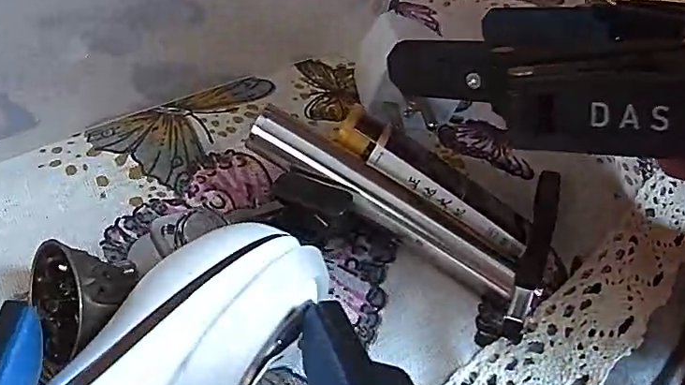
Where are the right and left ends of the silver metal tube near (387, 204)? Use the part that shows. (511, 296) and (259, 115)
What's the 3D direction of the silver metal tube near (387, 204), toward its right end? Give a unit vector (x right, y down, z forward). [0.82, 0.57, 0.01]
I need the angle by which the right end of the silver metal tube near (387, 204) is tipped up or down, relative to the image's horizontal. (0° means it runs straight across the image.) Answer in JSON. {"direction": "down", "degrees": 36}
